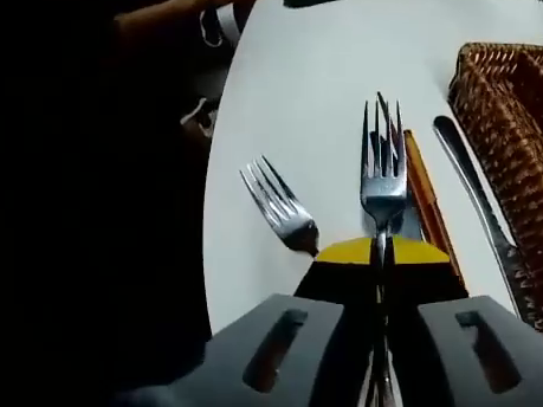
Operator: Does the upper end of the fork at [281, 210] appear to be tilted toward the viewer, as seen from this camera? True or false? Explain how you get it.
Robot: Ends: upper [250, 163]; lower [317, 254]
Axis, lower to upper (right, down, forward): [-0.51, -0.73, 0.46]
Result: false
